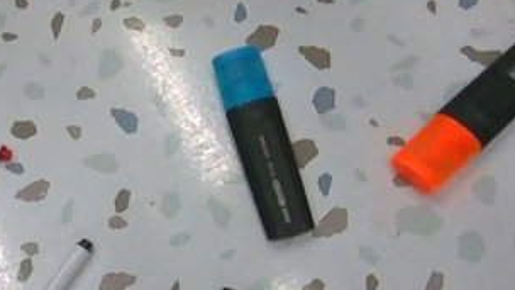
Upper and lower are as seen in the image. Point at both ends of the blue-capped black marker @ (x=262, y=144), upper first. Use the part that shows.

(x=232, y=51) and (x=292, y=236)

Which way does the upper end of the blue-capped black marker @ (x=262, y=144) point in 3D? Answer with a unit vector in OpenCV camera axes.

(-0.30, -0.91, 0.28)

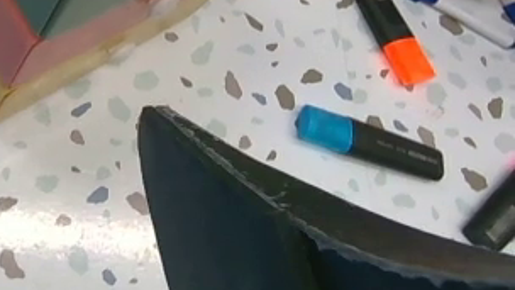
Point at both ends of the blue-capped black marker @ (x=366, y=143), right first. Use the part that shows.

(x=444, y=170) and (x=296, y=119)

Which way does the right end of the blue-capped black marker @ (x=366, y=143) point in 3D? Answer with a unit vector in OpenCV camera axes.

(0.85, 0.28, 0.46)

